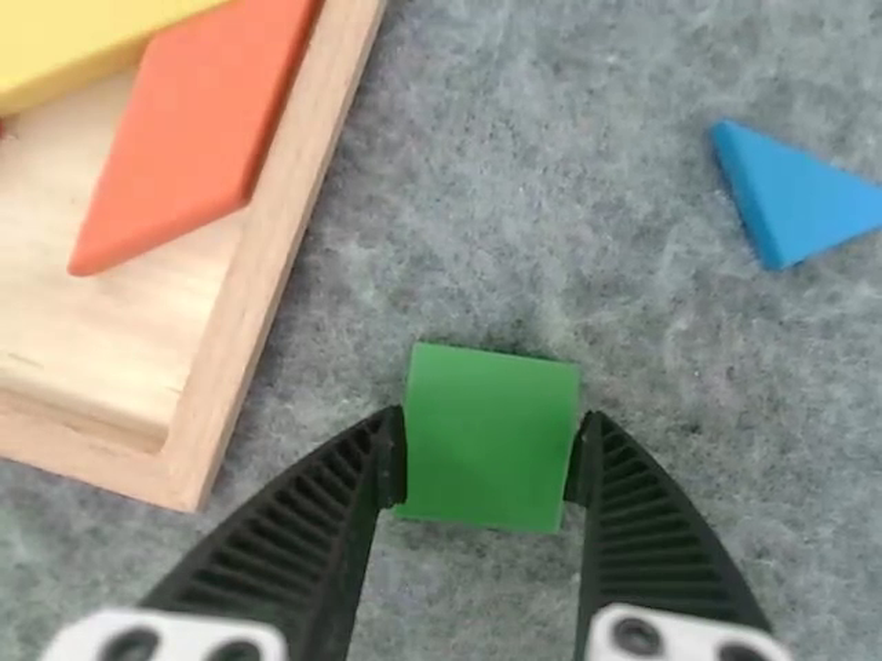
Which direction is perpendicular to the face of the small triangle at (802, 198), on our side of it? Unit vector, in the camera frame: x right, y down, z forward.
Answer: [0.07, 0.01, -1.00]
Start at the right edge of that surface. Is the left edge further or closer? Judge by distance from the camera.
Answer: closer
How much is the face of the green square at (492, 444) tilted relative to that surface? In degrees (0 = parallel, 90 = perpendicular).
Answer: 1°
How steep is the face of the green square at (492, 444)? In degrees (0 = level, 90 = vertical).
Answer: 2°
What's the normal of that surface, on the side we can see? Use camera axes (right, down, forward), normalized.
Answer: [0.05, 0.02, -1.00]
